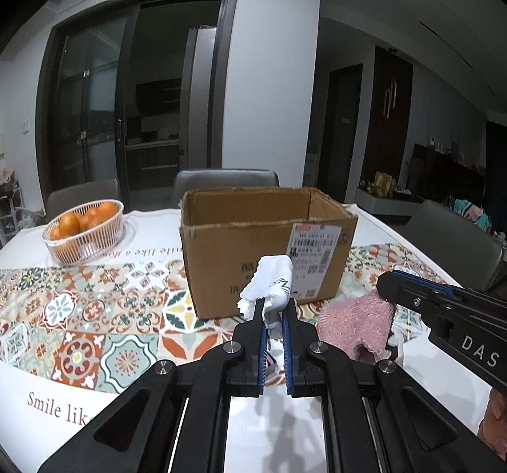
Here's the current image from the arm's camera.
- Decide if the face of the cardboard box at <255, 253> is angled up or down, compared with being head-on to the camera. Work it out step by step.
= Normal (right, down, forward): (0.23, 0.47, -0.85)
Result: Down.
